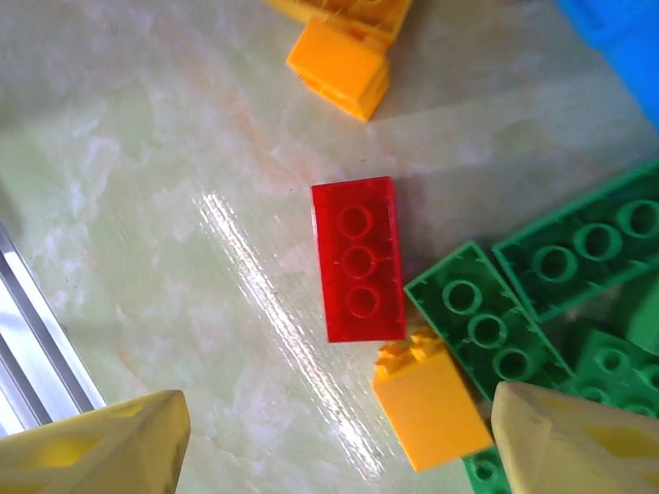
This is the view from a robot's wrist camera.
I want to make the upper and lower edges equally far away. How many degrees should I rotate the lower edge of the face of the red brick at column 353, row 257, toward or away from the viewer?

turn it toward the viewer by 6°

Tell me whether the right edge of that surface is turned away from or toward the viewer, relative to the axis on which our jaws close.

toward

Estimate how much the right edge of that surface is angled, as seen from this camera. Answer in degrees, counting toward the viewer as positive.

6

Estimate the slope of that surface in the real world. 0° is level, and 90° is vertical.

3°

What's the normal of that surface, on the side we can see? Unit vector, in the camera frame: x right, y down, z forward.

x=-0.17, y=0.09, z=-0.98

